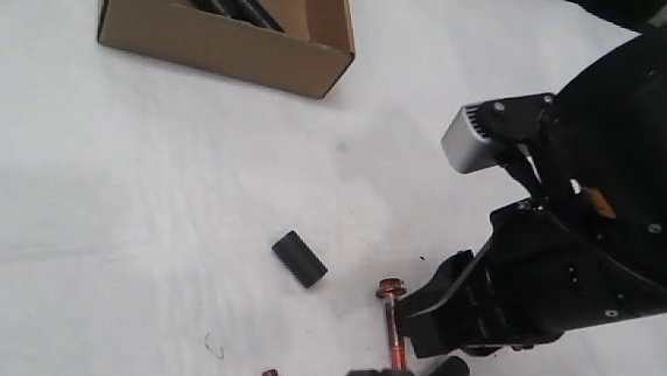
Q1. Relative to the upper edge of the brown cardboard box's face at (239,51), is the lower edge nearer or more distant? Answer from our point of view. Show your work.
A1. Normal (right, down, forward): x=0.10, y=0.89, z=-0.45
Result: More distant

